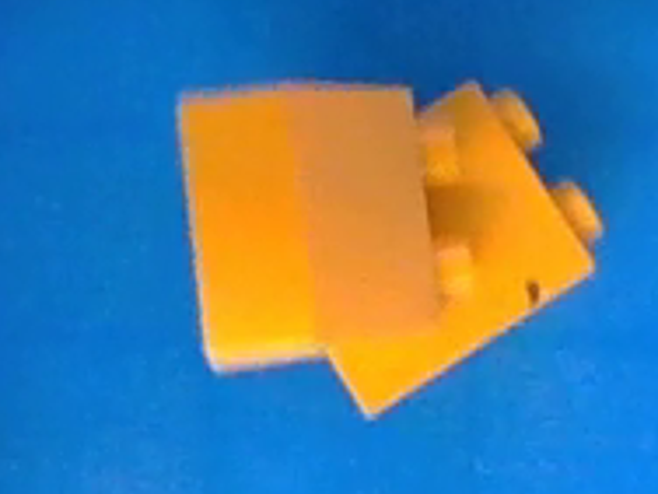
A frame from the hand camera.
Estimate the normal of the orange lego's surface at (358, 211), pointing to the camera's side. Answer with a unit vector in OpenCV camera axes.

(0.72, -0.08, -0.69)

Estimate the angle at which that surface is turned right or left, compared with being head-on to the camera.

48 degrees right

